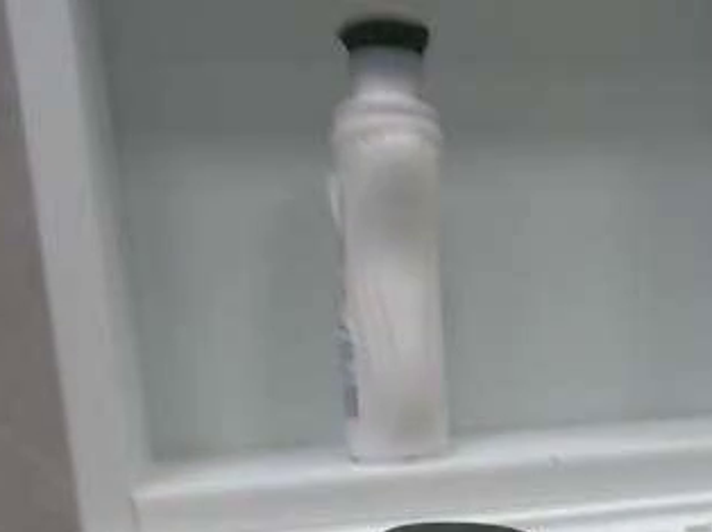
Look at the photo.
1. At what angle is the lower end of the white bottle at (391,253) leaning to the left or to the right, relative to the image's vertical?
to the right by 3 degrees
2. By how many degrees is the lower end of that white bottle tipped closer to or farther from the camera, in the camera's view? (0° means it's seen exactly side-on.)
closer to the camera by 8 degrees
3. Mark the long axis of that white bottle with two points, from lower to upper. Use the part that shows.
(400,458) and (379,17)
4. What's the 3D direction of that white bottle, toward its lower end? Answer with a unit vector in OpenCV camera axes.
[0.05, 0.99, -0.12]
